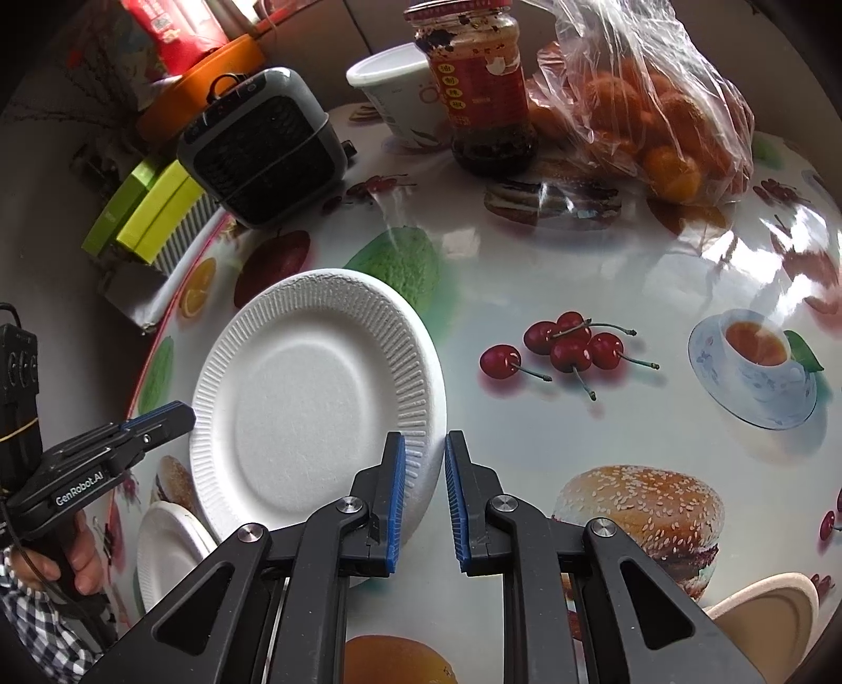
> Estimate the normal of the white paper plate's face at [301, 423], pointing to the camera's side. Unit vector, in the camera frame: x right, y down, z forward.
x=-0.30, y=-0.37, z=-0.88
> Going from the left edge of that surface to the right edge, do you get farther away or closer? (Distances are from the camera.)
closer
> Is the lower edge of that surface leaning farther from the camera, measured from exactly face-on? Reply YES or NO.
NO
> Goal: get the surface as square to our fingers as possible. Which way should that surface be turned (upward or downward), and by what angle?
turn it 35° down
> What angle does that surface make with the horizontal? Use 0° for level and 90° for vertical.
4°
